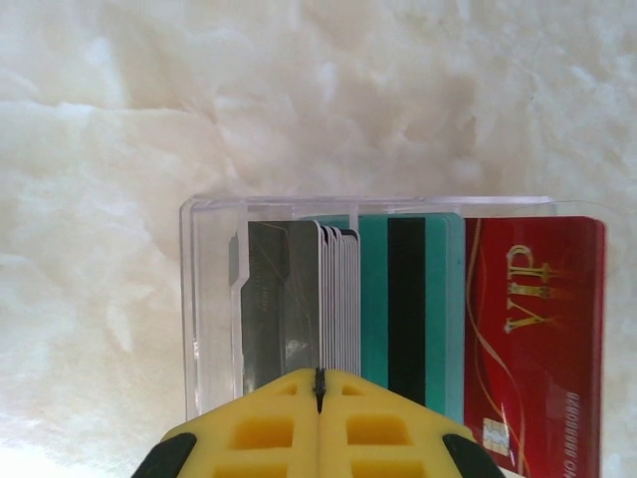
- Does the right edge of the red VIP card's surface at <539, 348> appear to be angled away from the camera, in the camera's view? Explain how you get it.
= Normal (right, down, forward): x=-0.64, y=0.03, z=-0.77
Result: Nope
